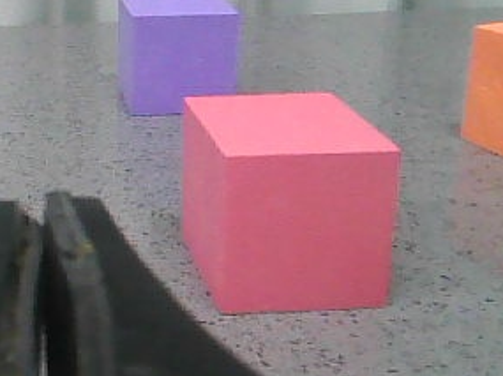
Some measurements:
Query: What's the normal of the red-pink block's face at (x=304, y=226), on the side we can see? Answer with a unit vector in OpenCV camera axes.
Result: x=0.26, y=0.43, z=-0.87
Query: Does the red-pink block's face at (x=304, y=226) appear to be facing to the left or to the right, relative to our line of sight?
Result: right
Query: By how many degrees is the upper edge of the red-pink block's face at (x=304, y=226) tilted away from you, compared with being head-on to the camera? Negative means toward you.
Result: -29
